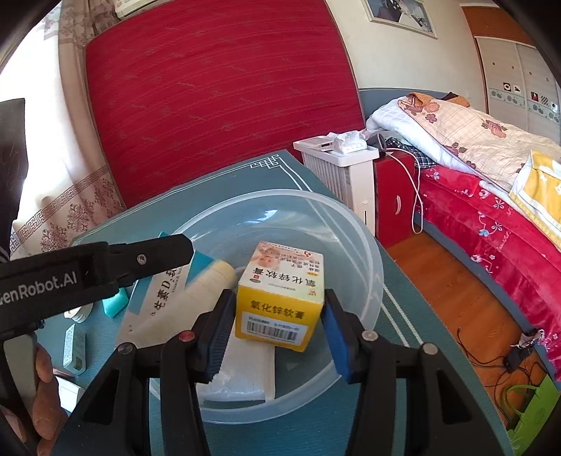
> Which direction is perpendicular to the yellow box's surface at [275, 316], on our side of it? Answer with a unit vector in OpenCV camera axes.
x=-0.15, y=0.33, z=-0.93
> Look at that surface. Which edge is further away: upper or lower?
lower
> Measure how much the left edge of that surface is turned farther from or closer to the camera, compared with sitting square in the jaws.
farther by 10 degrees
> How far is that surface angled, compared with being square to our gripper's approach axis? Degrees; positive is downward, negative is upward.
8
